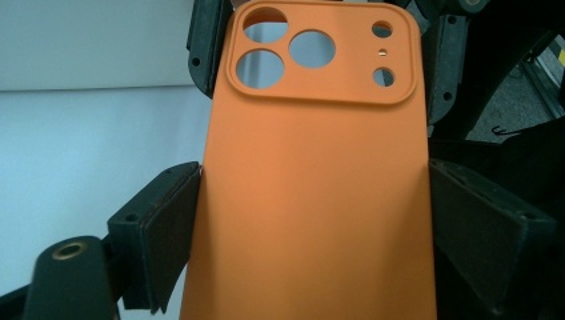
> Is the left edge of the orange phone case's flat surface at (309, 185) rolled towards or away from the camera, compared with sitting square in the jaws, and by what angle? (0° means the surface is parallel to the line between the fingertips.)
1 degree away
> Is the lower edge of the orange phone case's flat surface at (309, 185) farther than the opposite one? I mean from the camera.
Nope
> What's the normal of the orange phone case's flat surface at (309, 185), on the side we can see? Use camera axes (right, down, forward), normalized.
[-0.02, -0.28, -0.96]
